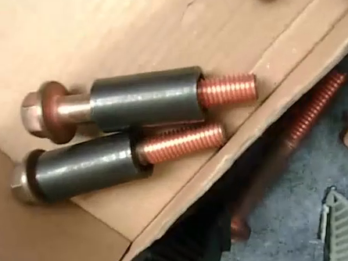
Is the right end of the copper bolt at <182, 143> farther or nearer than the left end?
nearer
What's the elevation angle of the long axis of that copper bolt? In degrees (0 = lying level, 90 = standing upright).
6 degrees
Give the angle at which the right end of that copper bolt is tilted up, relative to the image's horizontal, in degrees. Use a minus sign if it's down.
15
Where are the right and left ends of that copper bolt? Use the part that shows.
<225, 132> and <137, 155>
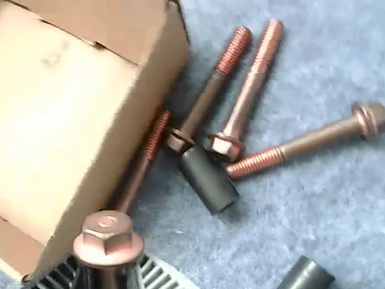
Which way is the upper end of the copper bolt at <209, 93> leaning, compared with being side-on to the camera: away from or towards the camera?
away from the camera
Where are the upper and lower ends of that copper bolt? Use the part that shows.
<249, 29> and <174, 150>
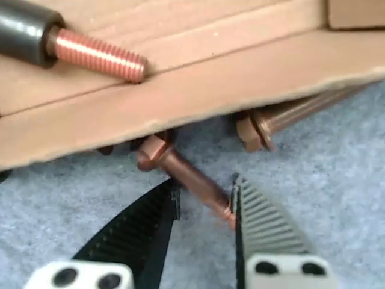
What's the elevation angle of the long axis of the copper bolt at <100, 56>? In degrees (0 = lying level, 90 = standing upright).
0 degrees
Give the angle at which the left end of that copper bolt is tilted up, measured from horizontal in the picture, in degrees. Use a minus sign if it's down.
19
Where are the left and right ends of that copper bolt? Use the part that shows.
<47, 38> and <146, 72>
